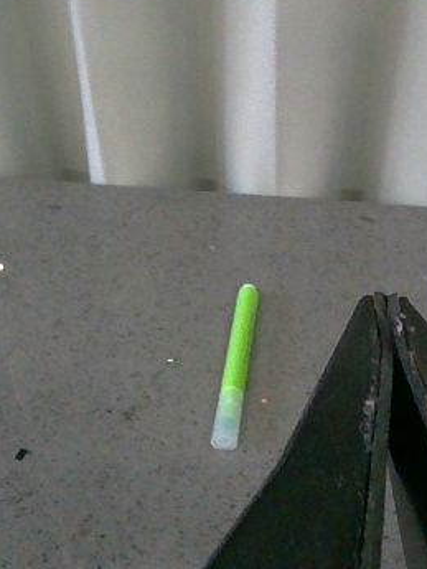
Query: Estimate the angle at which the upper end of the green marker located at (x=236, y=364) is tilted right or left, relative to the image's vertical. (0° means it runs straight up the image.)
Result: 9° right
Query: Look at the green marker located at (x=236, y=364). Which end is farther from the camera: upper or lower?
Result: upper
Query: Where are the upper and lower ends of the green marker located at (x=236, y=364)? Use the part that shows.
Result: (x=249, y=284) and (x=222, y=449)
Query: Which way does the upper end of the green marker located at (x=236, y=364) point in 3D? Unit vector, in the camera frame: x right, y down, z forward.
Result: [0.15, -0.68, 0.71]
